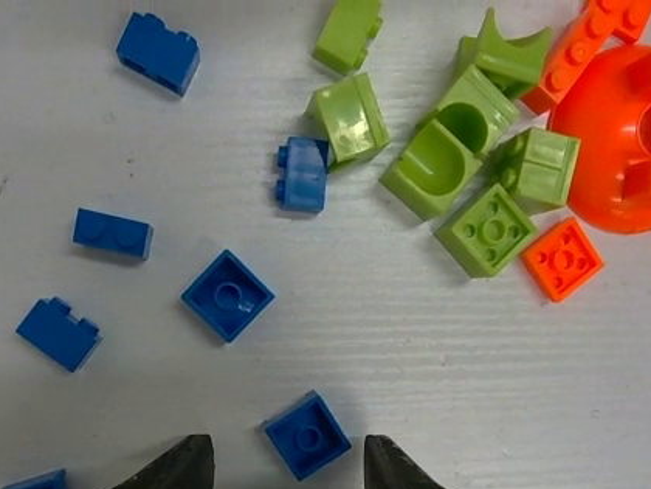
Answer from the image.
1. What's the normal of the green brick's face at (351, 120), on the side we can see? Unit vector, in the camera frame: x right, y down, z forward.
x=0.15, y=-0.04, z=-0.99
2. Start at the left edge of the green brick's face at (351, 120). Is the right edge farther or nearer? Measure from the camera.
farther
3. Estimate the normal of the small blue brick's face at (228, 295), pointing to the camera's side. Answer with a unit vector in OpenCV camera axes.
x=0.18, y=-0.08, z=-0.98
